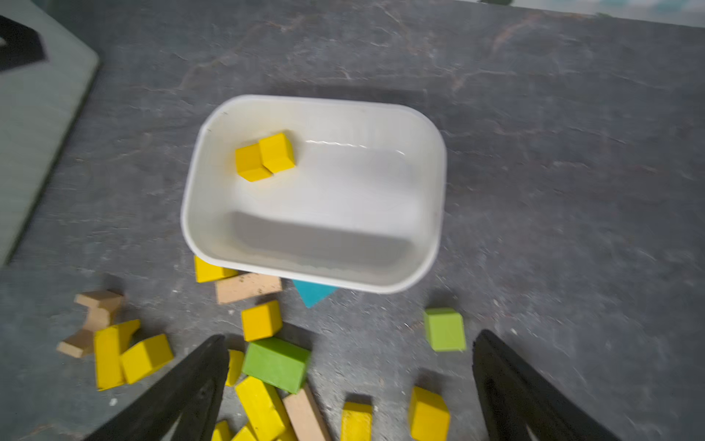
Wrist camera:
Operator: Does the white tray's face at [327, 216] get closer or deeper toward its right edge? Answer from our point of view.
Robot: Closer
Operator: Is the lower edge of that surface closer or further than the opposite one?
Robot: Closer
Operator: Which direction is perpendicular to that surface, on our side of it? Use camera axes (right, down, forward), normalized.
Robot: [-0.09, -0.18, -0.98]
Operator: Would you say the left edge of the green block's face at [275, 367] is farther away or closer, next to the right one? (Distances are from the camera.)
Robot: Farther away
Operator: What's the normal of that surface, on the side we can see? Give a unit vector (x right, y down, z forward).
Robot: [-0.08, -0.17, -0.98]
